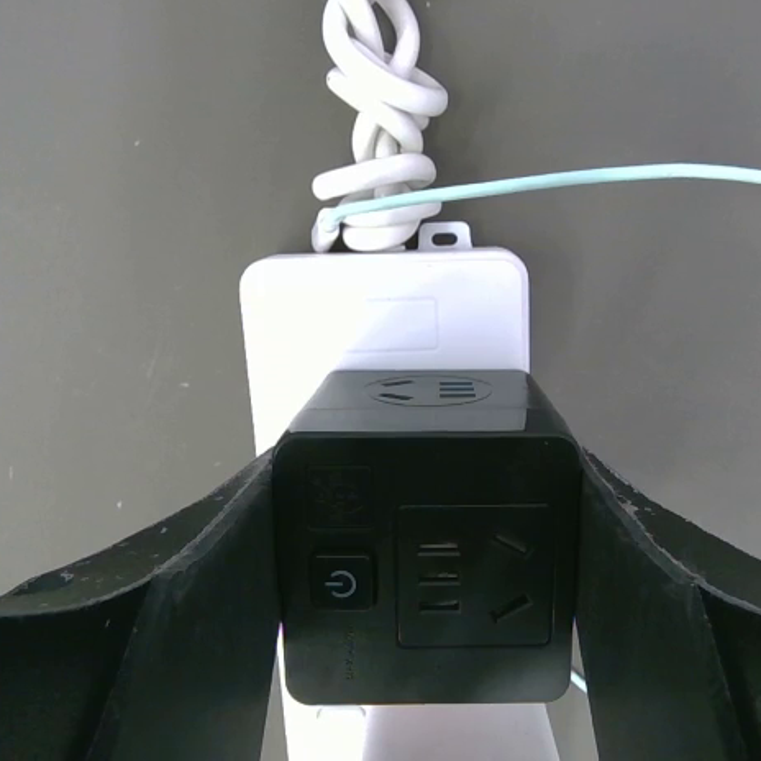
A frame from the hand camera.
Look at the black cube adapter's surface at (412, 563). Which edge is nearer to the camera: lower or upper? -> The upper edge
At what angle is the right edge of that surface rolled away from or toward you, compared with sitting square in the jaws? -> Away from me by 1 degree
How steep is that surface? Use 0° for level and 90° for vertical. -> 1 degree
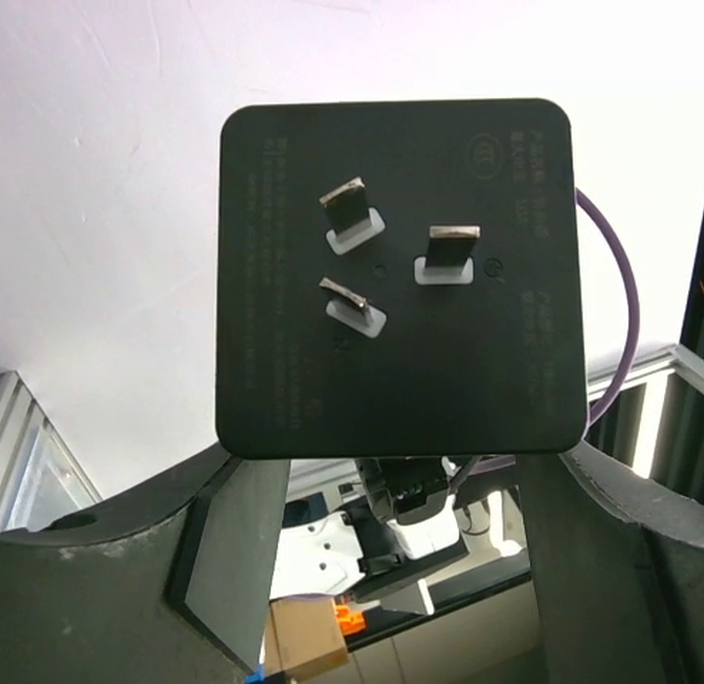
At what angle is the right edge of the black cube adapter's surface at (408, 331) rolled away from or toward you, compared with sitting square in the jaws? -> Away from me by 2 degrees
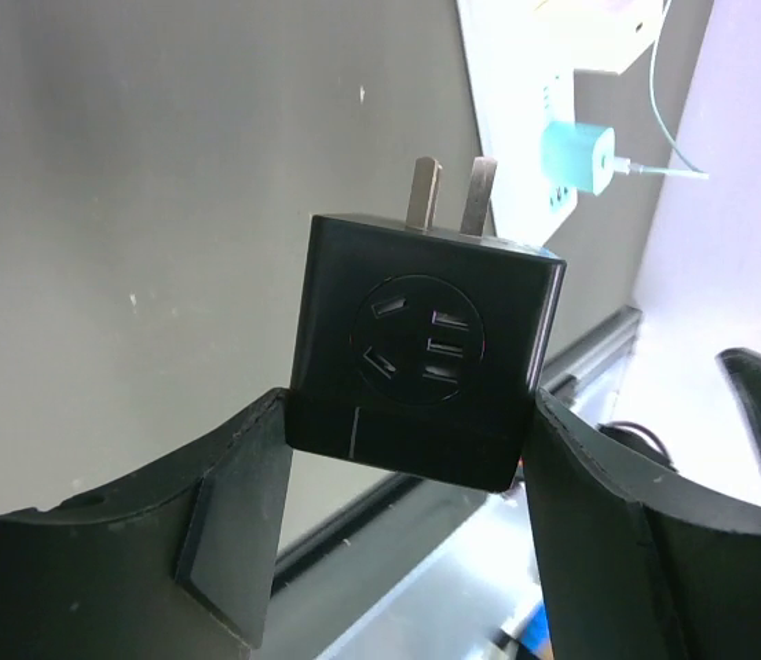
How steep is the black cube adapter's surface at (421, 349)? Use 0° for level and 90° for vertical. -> 55 degrees
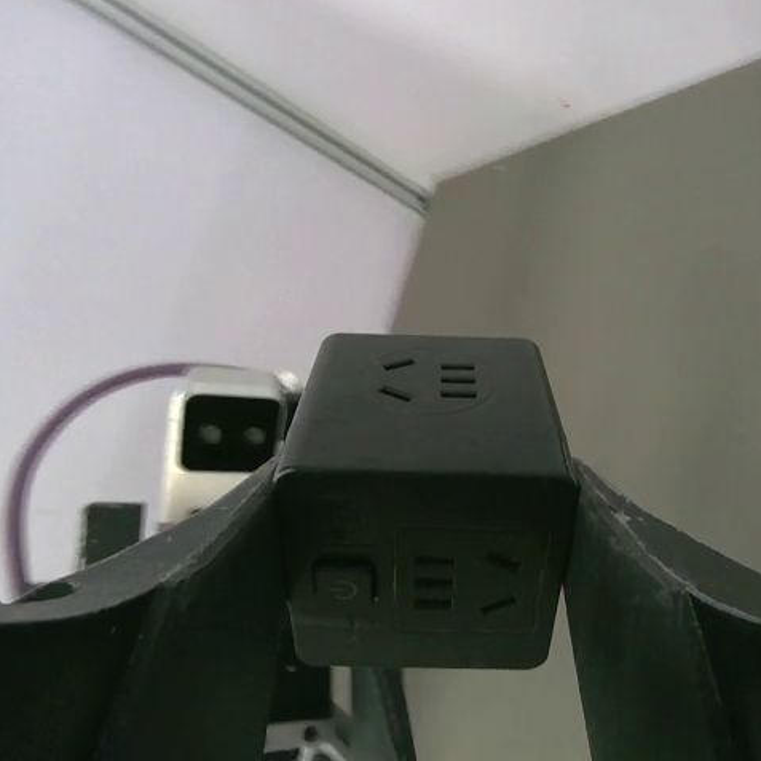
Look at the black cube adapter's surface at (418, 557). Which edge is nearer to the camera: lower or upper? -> The upper edge
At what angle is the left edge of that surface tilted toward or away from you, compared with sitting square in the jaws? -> 0 degrees
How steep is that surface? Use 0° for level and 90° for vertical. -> 68 degrees
